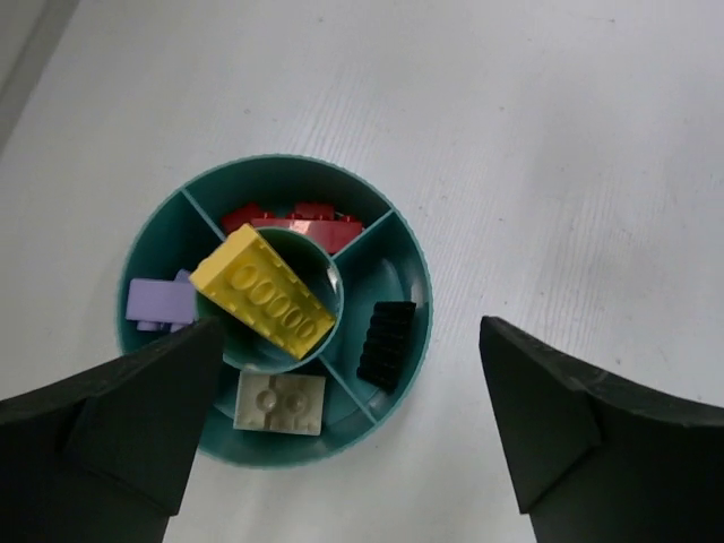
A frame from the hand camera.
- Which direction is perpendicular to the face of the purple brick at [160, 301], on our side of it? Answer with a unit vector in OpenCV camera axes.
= [0.05, -0.16, -0.99]
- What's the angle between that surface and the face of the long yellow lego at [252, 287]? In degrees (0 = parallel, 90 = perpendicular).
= 65 degrees
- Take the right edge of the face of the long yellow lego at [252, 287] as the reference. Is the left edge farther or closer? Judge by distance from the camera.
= Closer
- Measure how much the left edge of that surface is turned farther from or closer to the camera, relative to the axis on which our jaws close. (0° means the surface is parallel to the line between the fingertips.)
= 45 degrees closer
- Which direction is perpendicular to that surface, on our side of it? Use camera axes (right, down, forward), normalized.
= [0.71, 0.52, -0.47]
